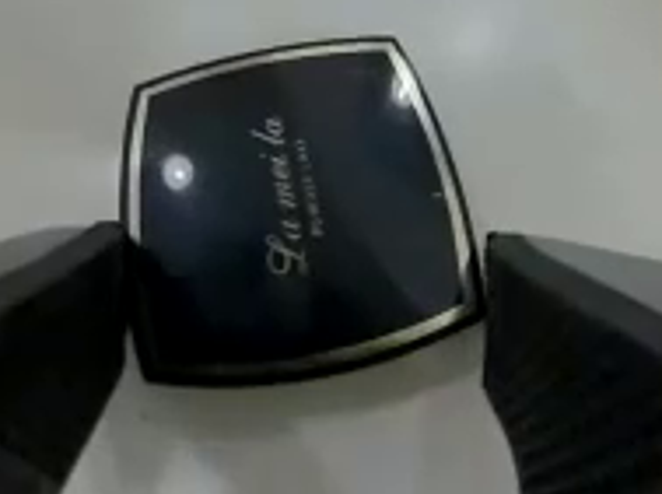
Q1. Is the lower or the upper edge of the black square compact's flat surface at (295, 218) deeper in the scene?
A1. Upper

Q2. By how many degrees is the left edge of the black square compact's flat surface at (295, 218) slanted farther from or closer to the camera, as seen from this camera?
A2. 5 degrees farther

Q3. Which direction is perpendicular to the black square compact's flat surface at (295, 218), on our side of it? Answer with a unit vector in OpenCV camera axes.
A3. x=-0.03, y=-0.18, z=-0.98

